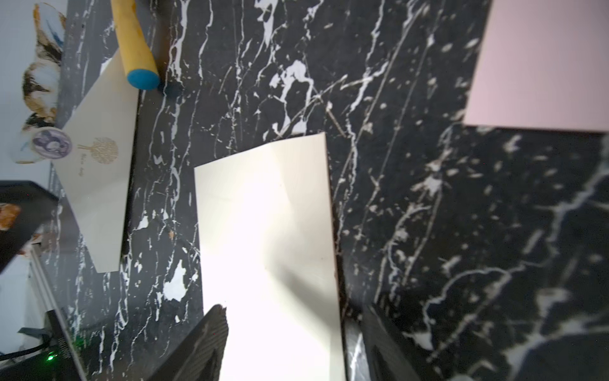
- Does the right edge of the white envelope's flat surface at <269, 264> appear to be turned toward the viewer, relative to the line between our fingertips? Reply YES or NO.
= YES
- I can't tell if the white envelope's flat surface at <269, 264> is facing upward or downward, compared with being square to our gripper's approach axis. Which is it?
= up
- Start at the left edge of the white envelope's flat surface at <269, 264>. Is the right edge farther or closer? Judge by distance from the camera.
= closer
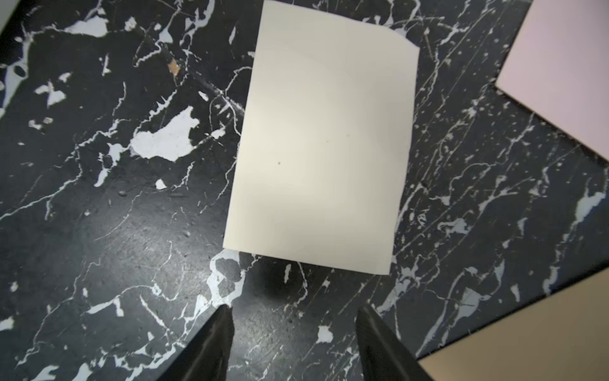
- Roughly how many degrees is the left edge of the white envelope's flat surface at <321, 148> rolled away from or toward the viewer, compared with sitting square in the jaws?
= 6° toward
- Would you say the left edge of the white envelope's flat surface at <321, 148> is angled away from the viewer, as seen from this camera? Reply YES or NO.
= NO
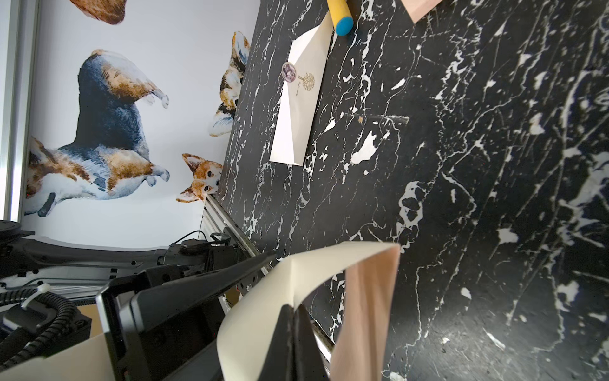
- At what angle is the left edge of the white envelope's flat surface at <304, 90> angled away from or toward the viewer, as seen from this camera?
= 28° toward
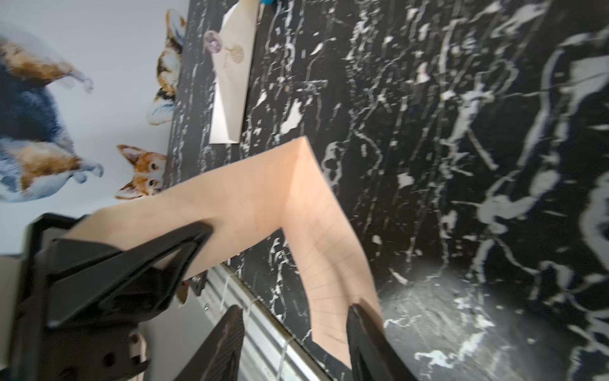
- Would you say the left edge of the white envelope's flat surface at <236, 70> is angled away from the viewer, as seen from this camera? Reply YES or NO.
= NO
